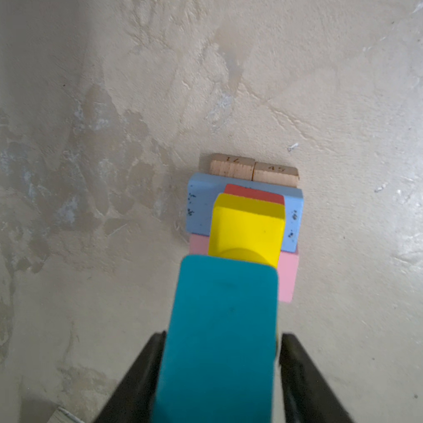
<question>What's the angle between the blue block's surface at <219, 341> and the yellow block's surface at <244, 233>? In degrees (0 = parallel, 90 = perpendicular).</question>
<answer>46°</answer>
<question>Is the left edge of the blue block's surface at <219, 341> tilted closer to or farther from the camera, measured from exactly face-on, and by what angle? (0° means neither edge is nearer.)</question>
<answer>0°</answer>
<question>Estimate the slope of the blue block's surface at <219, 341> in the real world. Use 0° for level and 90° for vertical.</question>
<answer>49°</answer>
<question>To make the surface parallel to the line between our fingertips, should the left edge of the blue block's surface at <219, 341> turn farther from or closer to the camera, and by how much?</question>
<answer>0°</answer>
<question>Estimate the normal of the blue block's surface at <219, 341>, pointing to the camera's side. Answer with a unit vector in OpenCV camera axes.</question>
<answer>(-0.03, -0.39, -0.92)</answer>
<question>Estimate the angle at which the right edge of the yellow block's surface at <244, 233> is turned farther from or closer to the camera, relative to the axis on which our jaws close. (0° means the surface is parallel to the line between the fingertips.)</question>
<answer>11° closer</answer>
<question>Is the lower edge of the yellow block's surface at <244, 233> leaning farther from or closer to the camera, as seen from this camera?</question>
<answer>farther</answer>
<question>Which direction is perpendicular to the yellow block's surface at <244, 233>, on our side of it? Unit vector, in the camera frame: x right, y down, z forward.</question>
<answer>(-0.22, 0.37, -0.90)</answer>
